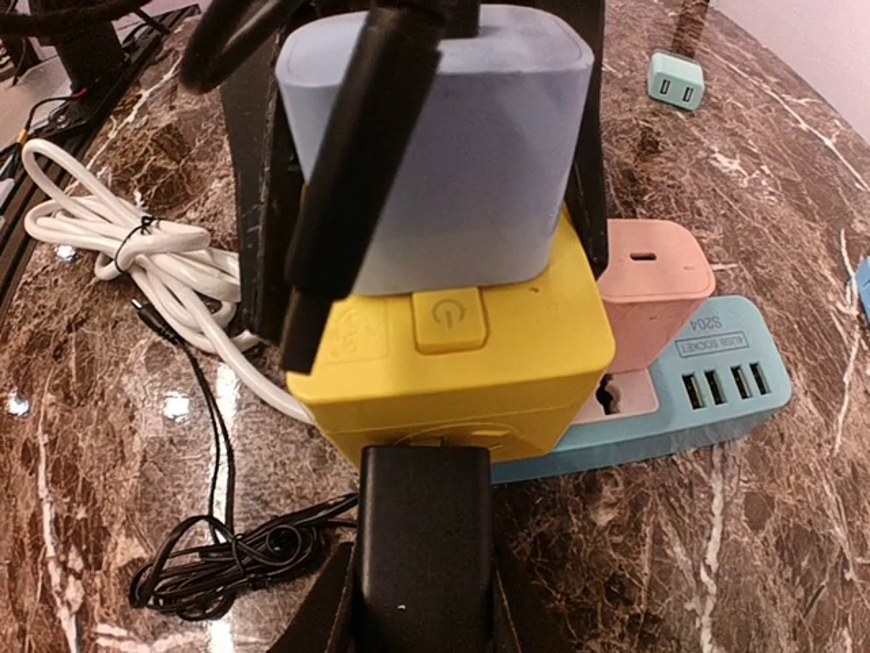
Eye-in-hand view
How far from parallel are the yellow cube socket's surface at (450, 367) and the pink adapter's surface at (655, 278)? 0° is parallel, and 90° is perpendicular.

5°.

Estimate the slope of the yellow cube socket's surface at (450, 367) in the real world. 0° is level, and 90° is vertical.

6°.

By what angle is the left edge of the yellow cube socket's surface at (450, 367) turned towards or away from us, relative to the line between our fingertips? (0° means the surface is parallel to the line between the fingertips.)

2° away.

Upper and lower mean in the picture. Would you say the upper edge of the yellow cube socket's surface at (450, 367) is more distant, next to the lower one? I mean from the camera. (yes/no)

Yes.

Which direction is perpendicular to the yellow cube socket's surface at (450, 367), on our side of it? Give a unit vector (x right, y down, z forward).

x=-0.02, y=-0.45, z=-0.89

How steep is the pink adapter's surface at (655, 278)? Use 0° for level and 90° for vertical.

1°.

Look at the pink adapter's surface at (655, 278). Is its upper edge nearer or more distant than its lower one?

More distant.

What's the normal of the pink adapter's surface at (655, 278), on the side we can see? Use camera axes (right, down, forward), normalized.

x=0.00, y=-0.52, z=-0.85

